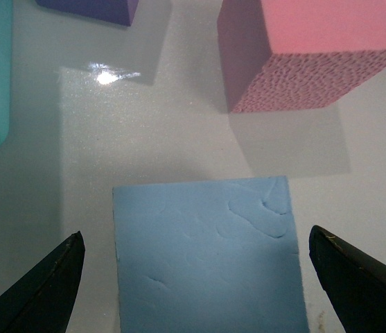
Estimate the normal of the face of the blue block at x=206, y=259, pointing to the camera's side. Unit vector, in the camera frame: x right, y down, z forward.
x=0.16, y=-0.23, z=-0.96
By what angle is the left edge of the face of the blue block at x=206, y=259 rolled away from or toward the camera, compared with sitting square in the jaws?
Toward by 2 deg.
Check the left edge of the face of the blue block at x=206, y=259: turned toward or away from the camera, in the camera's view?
Toward.
